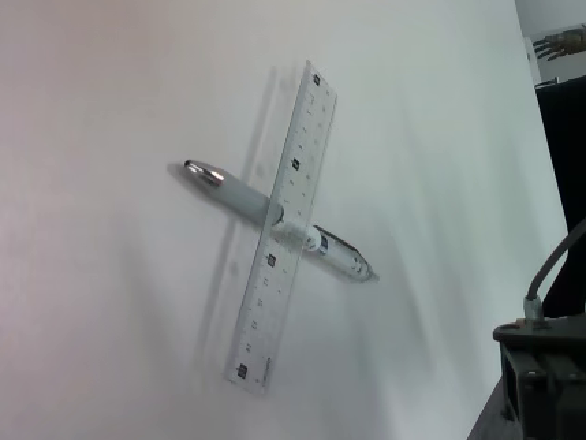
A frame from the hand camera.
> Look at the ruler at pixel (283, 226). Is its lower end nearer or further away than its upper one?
Nearer.
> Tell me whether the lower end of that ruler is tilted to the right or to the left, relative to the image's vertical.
Left.
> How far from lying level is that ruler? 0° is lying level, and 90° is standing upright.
0 degrees.
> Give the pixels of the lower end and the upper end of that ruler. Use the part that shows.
(242, 390) and (323, 67)
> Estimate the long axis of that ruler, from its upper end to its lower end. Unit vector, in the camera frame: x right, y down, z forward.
(-0.21, 0.87, -0.44)
